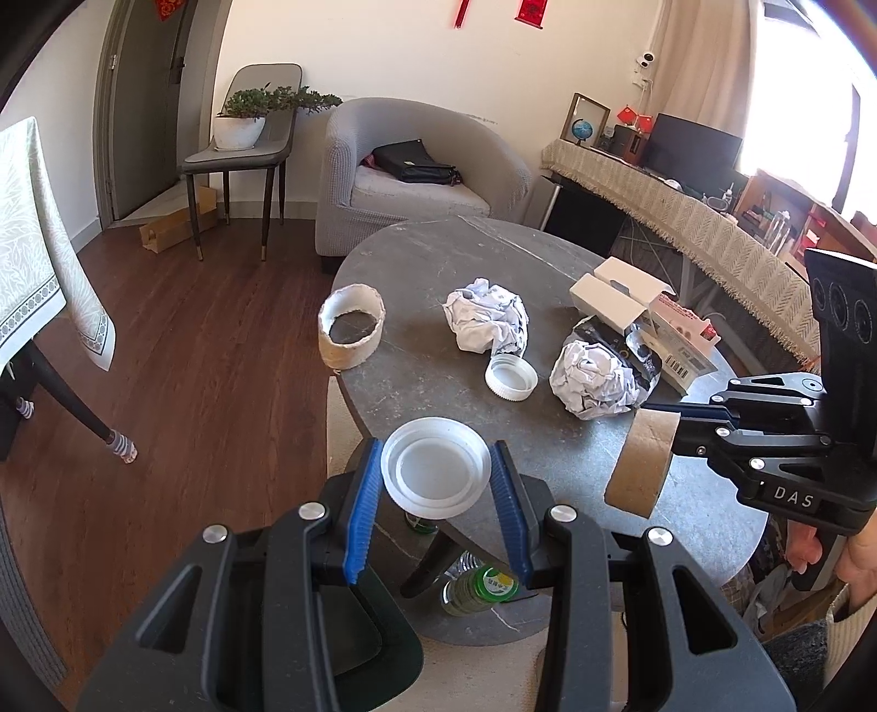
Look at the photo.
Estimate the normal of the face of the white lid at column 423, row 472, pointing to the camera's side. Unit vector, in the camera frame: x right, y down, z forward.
[0.11, -0.55, -0.83]
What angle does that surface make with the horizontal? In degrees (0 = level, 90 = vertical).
16 deg
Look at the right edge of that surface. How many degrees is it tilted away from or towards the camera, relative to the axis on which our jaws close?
away from the camera by 5 deg
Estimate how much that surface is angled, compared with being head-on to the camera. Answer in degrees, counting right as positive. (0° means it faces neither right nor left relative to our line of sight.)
4
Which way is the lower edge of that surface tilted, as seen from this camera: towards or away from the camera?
towards the camera
